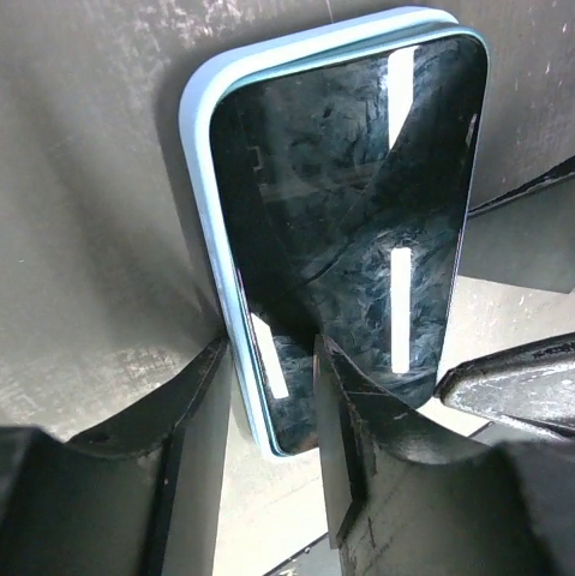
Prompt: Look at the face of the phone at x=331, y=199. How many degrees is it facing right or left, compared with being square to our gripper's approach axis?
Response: Right by 19°.

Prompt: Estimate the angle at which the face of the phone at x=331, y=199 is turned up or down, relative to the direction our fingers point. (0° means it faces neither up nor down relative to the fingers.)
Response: Up by 13°.

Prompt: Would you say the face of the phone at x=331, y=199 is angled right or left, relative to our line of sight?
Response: Right.

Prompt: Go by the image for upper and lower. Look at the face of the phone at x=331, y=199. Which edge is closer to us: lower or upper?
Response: Upper.

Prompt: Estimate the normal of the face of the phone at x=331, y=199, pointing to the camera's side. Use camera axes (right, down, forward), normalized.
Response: [0.33, 0.57, -0.75]

